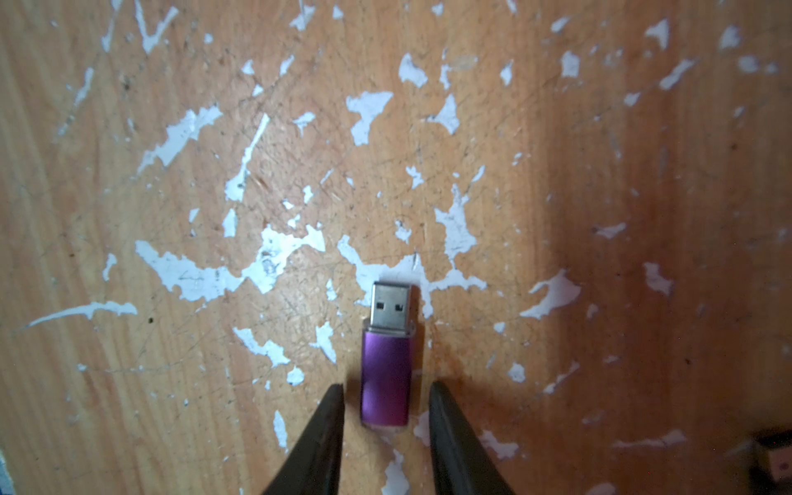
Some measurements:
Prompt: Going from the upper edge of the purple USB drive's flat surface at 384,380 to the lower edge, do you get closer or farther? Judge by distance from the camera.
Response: Farther.

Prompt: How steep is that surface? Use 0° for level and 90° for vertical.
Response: 1 deg.

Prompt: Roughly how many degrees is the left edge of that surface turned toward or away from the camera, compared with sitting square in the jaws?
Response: Away by 4 deg.

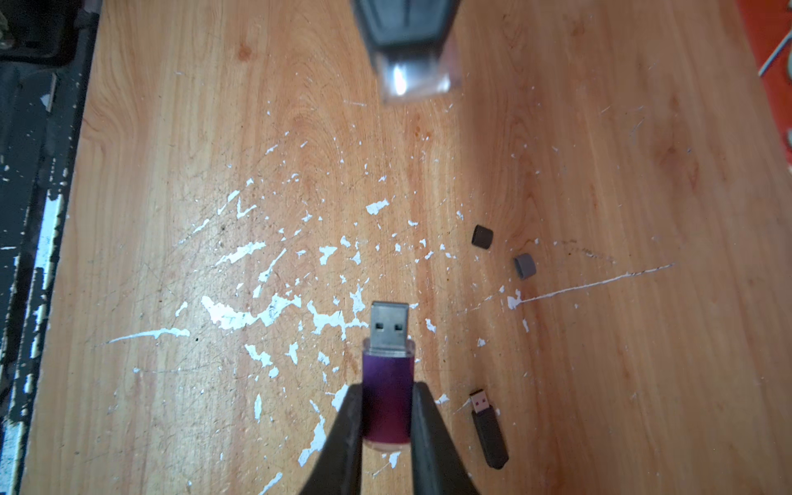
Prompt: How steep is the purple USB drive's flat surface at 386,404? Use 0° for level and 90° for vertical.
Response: 12 deg.

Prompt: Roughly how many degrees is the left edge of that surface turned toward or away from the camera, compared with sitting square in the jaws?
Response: Toward by 1 deg.

